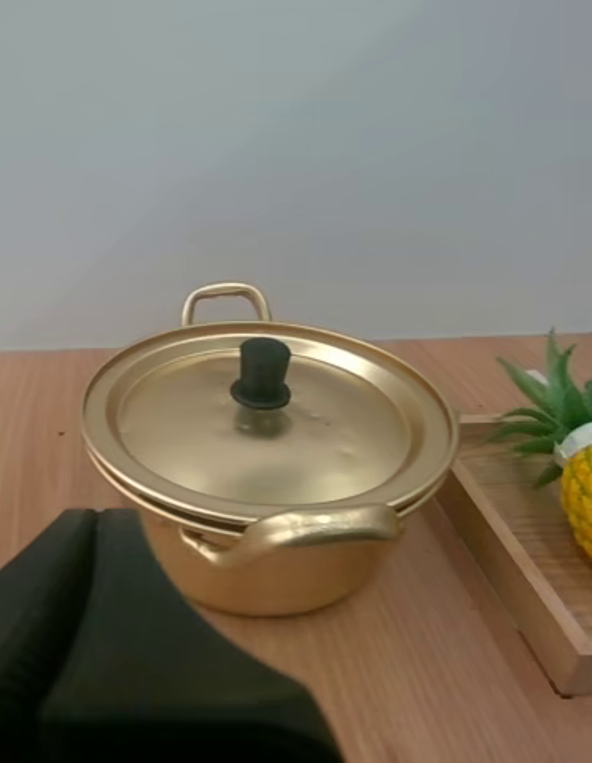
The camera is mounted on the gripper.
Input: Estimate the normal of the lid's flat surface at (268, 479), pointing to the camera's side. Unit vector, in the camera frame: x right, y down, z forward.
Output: x=0.08, y=-0.88, z=-0.47
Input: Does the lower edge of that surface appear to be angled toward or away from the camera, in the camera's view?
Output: toward
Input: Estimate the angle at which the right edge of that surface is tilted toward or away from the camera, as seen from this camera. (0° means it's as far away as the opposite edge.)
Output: 6° away
